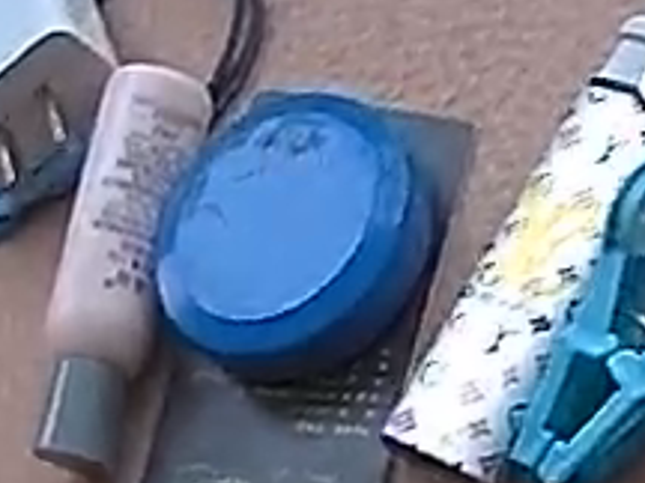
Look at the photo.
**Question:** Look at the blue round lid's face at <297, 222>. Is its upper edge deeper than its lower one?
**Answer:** yes

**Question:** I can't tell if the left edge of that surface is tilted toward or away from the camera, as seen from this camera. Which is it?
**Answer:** away

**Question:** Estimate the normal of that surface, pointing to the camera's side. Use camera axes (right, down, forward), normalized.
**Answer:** x=-0.45, y=-0.46, z=-0.77

